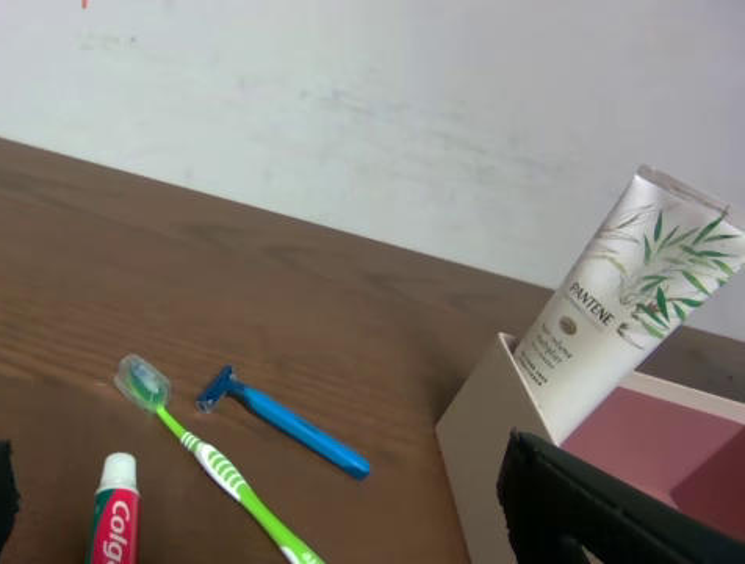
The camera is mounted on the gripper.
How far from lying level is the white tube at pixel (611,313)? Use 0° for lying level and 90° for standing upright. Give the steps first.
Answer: Ends: upper (711,188); lower (526,421)
Axis, lower to upper (right, down, forward): (0.38, -0.82, -0.42)
Up: (0.38, -0.82, -0.44)
Result: 89°
